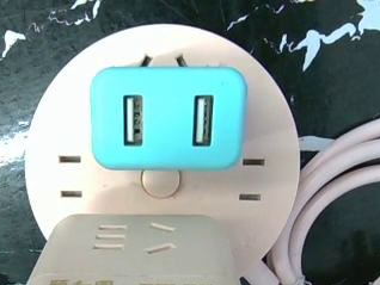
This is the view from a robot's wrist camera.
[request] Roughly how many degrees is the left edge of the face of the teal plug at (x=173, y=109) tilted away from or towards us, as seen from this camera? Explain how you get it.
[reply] Normal (right, down, forward): (0.07, 0.08, -0.99)
Result: Towards by 2 degrees
